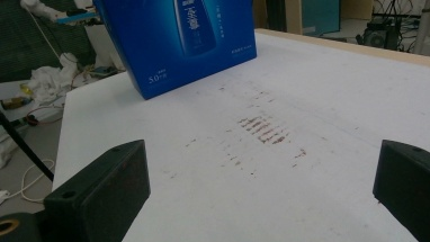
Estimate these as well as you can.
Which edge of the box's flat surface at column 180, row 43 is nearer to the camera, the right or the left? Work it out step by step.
Normal (right, down, forward): [0.44, 0.37, -0.82]
Result: left
